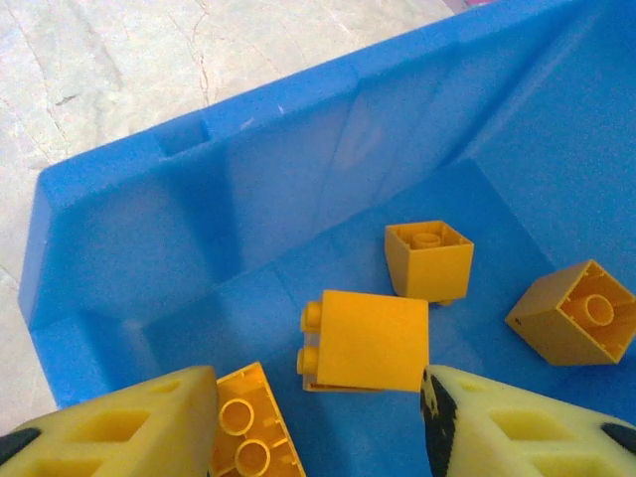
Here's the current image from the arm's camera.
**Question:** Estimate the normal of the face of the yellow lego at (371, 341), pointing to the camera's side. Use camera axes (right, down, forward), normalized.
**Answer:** [0.13, -0.31, -0.94]

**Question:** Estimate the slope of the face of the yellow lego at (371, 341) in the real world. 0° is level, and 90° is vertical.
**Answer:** 2°

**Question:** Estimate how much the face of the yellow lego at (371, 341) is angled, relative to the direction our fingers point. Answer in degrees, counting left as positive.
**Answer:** -11

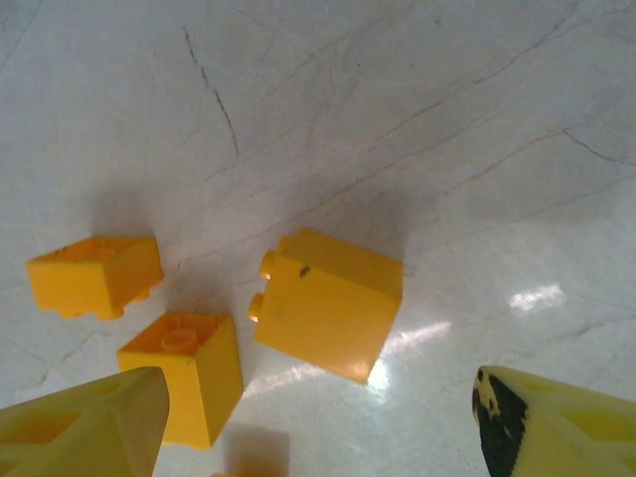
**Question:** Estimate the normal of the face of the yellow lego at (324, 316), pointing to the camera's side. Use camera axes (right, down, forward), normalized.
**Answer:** [-0.21, 0.24, -0.95]

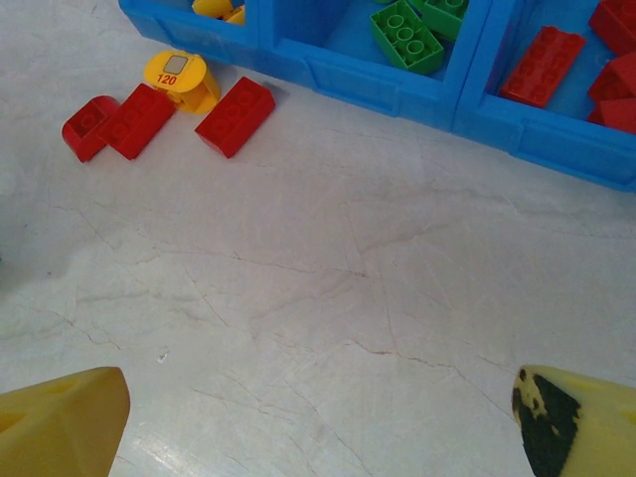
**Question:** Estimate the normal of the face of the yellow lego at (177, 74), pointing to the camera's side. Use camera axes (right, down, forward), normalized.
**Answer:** [-0.18, -0.30, -0.94]

